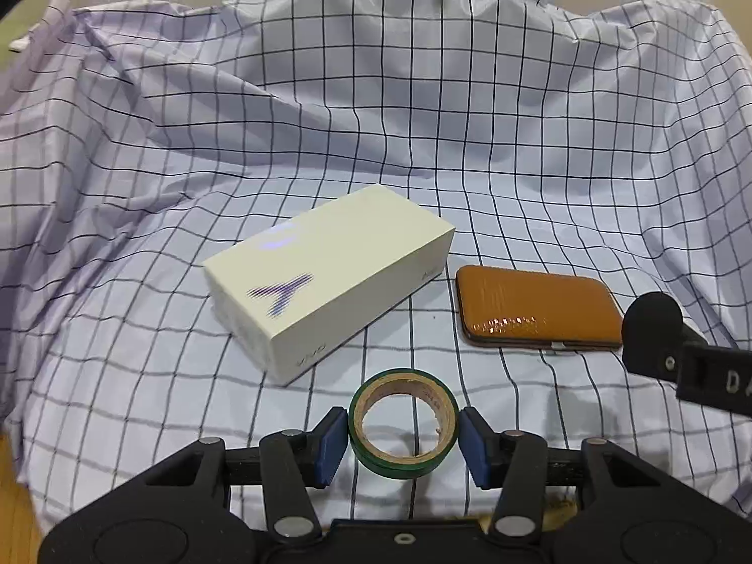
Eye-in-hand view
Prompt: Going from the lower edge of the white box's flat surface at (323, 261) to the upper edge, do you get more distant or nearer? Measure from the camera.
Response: more distant

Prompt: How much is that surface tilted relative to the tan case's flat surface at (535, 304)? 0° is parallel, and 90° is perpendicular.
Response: 5 deg

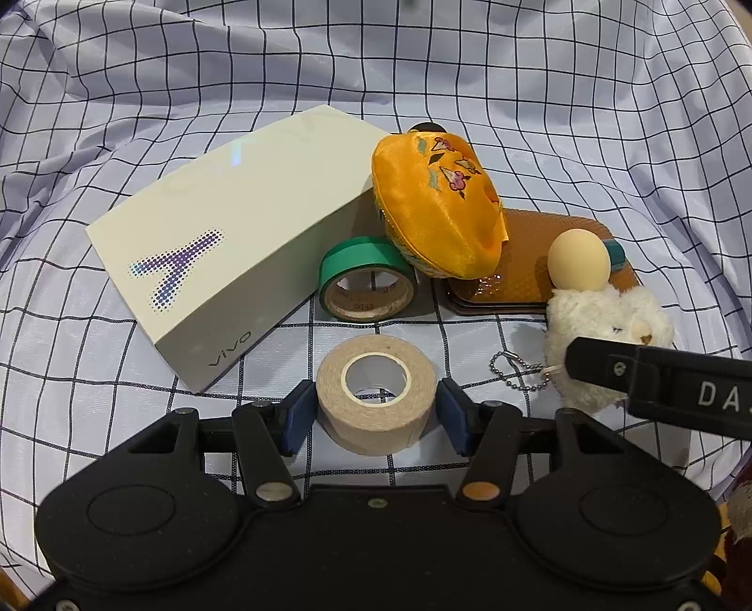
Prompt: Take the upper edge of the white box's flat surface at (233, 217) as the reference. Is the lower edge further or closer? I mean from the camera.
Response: closer

